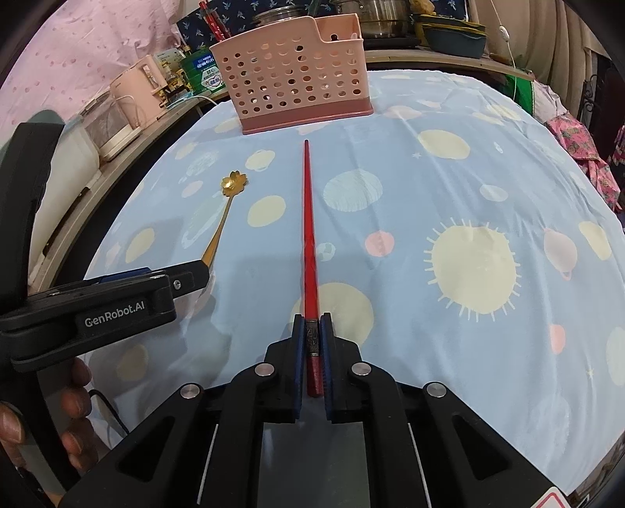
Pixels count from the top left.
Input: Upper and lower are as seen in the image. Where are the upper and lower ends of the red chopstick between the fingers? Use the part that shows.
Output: (306,140) and (315,396)
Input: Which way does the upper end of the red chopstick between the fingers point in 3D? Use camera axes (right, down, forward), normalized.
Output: [-0.03, -0.77, 0.63]
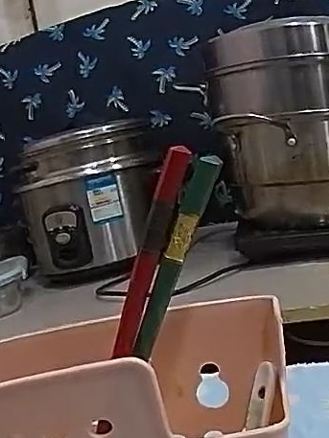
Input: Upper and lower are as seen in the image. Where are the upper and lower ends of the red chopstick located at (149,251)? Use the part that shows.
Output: (182,145) and (121,358)
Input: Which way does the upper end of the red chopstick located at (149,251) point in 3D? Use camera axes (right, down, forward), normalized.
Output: [0.25, -0.95, -0.20]
